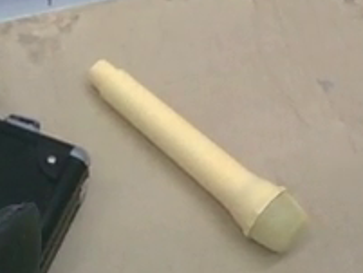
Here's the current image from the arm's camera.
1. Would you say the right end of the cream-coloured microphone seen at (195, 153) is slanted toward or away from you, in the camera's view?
Toward me.
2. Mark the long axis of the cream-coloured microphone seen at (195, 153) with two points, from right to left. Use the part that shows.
(295, 240) and (93, 65)
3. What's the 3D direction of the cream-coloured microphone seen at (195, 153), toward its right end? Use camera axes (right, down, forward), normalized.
(0.69, 0.60, -0.41)
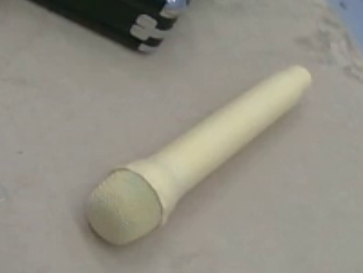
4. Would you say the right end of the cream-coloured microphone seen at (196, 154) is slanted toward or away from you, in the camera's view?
Away from me.
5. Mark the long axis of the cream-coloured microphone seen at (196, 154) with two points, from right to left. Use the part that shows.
(307, 70) and (94, 230)
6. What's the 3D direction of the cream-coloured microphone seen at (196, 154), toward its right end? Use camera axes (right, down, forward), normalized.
(0.56, -0.41, 0.72)
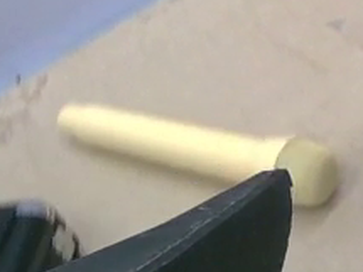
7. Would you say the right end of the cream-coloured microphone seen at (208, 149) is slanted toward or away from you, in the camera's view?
Toward me.
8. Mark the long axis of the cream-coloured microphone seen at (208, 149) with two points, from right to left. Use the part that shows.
(340, 171) and (56, 122)
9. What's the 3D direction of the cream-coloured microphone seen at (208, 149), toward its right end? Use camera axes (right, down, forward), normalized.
(0.73, 0.15, -0.66)
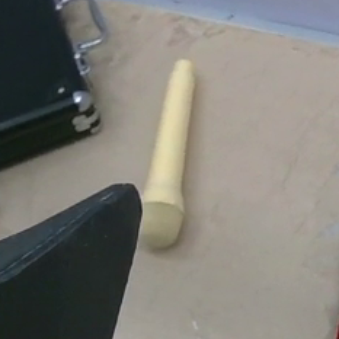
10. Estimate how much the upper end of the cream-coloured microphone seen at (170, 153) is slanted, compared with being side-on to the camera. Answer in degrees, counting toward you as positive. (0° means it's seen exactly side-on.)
-39
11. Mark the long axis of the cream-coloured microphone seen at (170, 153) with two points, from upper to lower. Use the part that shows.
(184, 59) and (156, 248)
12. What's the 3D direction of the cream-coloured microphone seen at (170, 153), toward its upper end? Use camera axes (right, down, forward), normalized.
(0.11, -0.80, 0.59)
